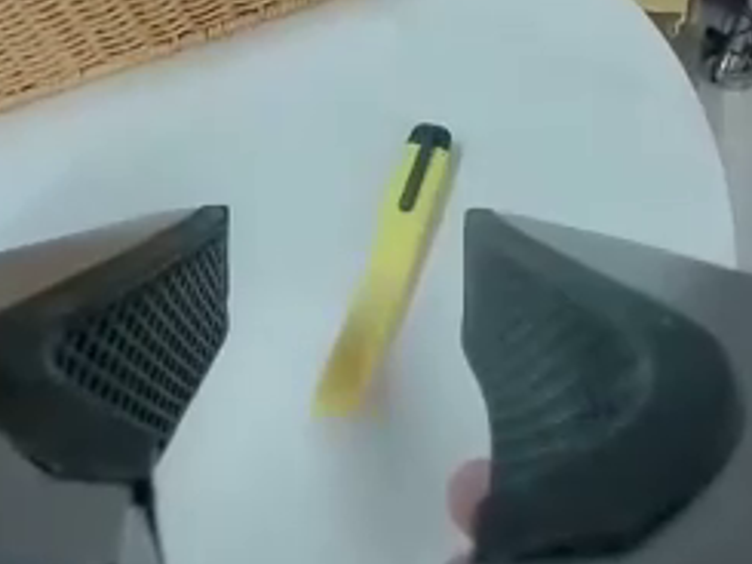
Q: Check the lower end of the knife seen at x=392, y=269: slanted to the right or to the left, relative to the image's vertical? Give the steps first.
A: Ends: lower x=333, y=421; upper x=440, y=126
Result: to the left
